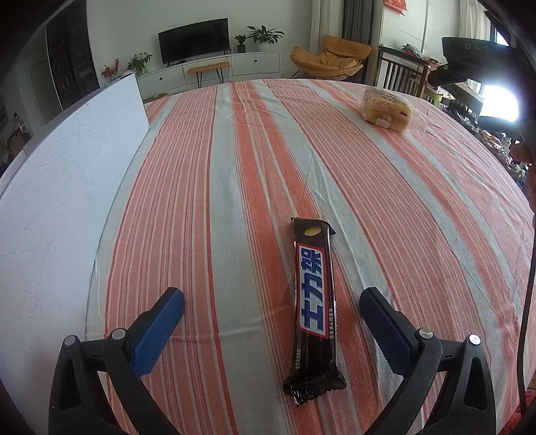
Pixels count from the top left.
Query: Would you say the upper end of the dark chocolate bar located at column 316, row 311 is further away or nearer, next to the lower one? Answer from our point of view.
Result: Further away.
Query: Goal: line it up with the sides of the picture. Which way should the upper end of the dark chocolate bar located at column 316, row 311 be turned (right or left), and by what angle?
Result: Turn it 2 degrees right.
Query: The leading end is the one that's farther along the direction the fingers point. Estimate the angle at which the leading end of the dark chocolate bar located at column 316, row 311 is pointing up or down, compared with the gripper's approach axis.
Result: 43 degrees up.
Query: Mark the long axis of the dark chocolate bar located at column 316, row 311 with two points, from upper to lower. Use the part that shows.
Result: column 309, row 216 and column 316, row 404
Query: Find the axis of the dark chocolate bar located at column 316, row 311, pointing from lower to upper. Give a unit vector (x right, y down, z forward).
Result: (0.03, -0.81, 0.58)
